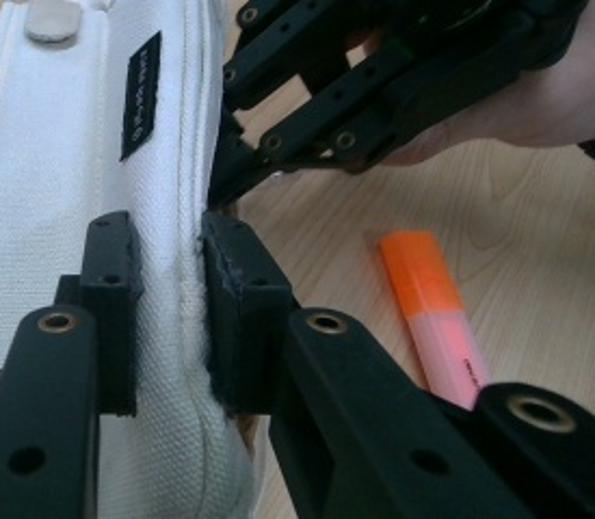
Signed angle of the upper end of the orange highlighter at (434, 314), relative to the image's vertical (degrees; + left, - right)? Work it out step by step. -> Ends: upper (404, 229); lower (468, 407)
Result: 20
